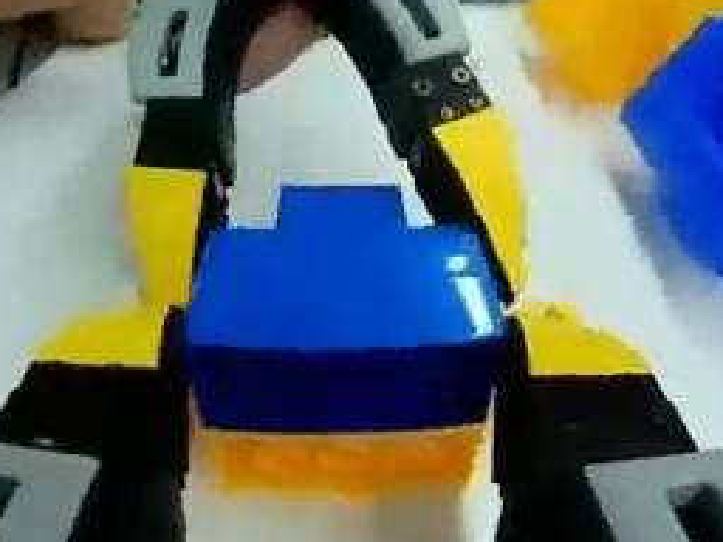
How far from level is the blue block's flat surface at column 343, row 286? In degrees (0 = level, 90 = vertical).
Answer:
1 degree
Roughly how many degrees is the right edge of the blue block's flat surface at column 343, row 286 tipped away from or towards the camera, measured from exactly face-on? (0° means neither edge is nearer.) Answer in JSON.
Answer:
{"direction": "none", "degrees": 0}
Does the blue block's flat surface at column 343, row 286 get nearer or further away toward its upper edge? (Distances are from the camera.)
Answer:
further away
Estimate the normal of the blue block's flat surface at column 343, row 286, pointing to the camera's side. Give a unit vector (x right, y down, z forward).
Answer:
(0.02, -0.75, -0.66)
